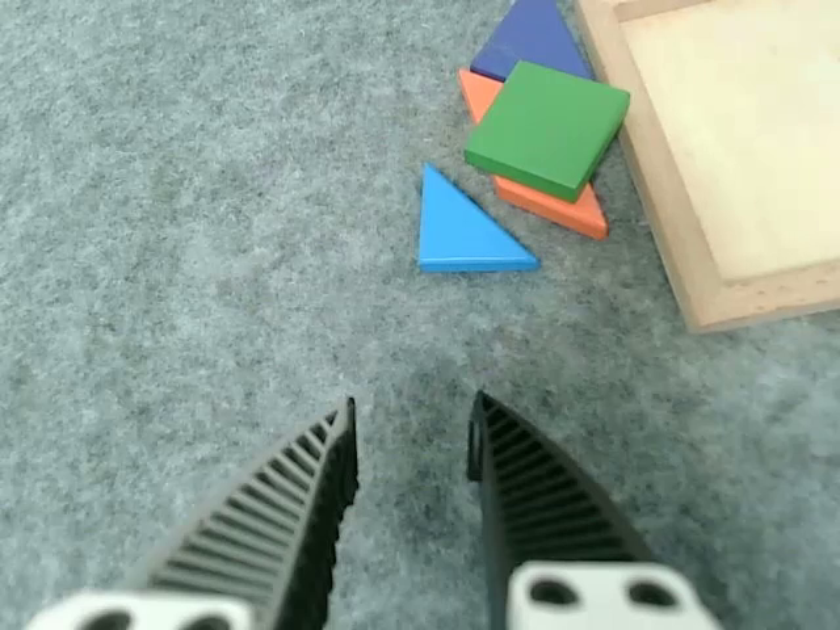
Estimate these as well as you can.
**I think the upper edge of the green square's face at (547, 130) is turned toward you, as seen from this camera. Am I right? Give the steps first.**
Normal (right, down, forward): x=-0.11, y=-0.33, z=-0.94
Result: no

